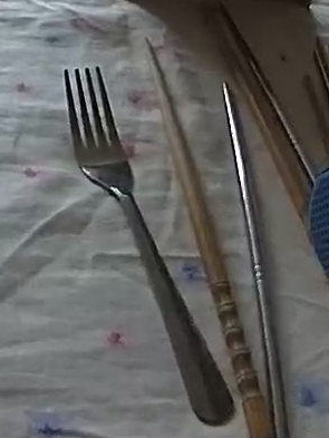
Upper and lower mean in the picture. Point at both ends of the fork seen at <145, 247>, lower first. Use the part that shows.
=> <223, 423> and <66, 69>
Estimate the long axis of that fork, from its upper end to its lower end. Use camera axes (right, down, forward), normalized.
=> (0.37, 0.77, -0.52)
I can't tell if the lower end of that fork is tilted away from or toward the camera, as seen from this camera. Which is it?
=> Toward.
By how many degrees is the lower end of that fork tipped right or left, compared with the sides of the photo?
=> 24° right.
